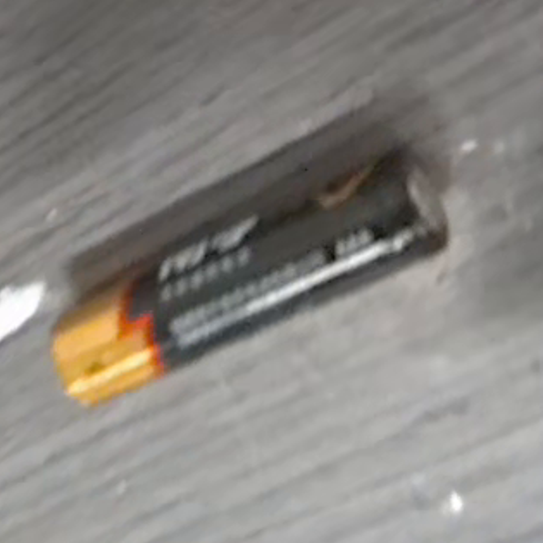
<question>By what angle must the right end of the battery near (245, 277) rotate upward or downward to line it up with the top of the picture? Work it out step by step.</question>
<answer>Ends: right (431, 189); left (56, 366)
Result: turn it down by 25°</answer>
